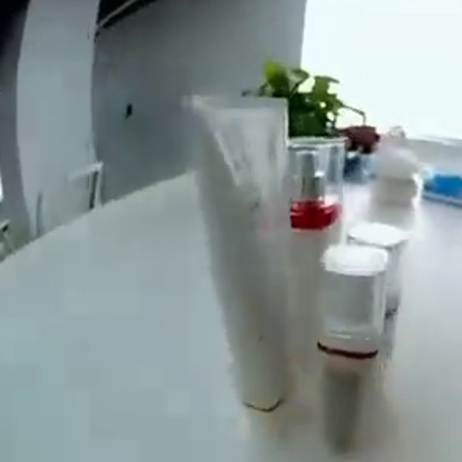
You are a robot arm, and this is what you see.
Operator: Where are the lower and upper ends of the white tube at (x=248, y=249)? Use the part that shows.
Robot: (x=269, y=409) and (x=242, y=91)
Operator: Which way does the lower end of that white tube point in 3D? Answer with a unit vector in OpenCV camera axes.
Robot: [0.11, 0.95, 0.28]
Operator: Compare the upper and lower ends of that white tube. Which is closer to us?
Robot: The upper end
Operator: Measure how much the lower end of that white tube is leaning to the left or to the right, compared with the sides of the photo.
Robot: 5° to the right
